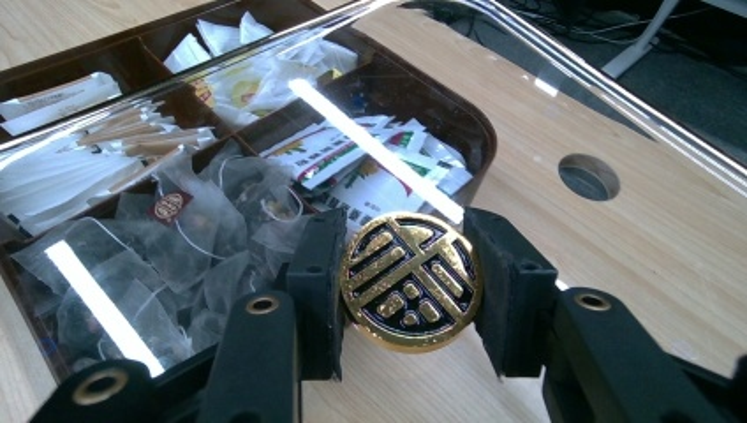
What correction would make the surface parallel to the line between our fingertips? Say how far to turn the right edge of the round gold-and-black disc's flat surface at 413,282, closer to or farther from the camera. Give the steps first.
Normal (right, down, forward): x=-0.02, y=-0.39, z=-0.92
Line between the fingertips: x=1.00, y=0.01, z=0.01
Result: Turn it farther from the camera by 2 deg
